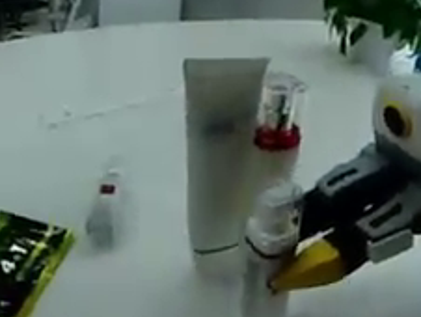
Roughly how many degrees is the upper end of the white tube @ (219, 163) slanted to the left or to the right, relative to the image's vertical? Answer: right by 5 degrees
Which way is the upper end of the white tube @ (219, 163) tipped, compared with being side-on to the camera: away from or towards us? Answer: towards
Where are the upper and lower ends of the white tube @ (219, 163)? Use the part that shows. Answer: (229, 55) and (212, 271)
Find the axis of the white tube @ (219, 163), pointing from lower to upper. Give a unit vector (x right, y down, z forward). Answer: x=0.06, y=-0.89, z=-0.46
